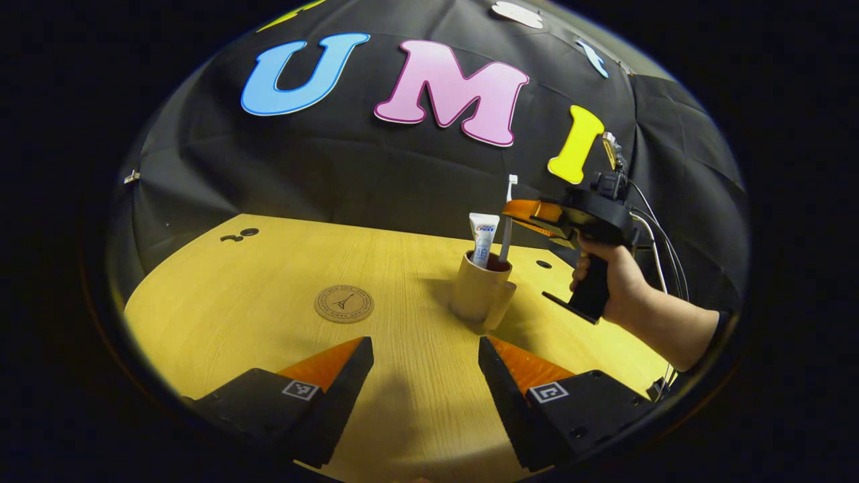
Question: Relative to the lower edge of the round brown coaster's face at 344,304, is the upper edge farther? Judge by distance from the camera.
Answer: Yep

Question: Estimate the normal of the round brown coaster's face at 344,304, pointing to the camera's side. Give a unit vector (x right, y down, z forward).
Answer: x=0.19, y=-0.90, z=-0.40

